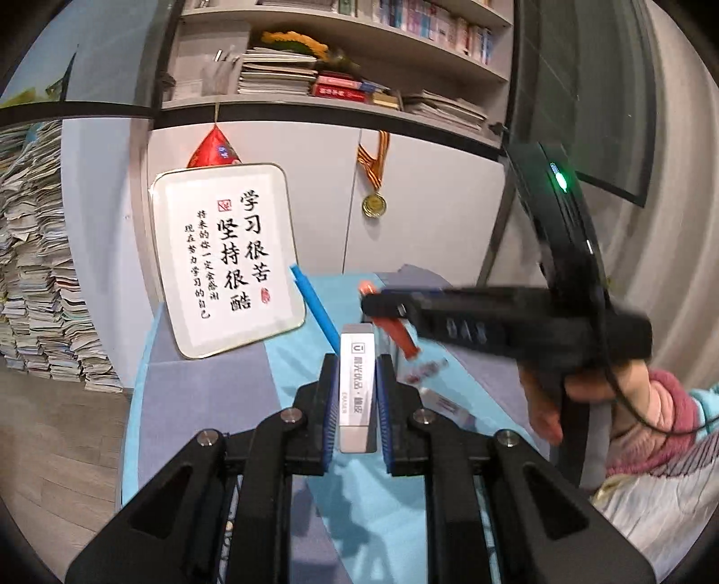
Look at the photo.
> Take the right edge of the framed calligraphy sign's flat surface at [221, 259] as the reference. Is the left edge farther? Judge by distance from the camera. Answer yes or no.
No
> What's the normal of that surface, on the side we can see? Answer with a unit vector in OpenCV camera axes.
(0.61, 0.04, -0.79)
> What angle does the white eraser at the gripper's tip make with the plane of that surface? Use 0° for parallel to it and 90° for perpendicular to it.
27°
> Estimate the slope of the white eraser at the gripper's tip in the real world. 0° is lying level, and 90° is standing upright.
29°
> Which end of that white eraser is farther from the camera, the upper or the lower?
Upper
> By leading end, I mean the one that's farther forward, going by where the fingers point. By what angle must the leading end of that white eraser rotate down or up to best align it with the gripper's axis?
Turn it 42° down
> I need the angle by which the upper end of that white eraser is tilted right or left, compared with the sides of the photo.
0°
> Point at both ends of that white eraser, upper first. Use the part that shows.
[359, 323] and [358, 454]
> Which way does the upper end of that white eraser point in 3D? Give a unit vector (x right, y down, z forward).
(0.01, -0.84, 0.54)
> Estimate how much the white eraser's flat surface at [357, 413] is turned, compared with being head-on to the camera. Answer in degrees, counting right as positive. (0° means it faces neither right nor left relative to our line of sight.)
-3
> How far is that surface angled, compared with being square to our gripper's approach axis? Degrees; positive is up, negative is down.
45
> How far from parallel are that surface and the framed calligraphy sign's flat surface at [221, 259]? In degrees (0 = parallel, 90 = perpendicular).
51°
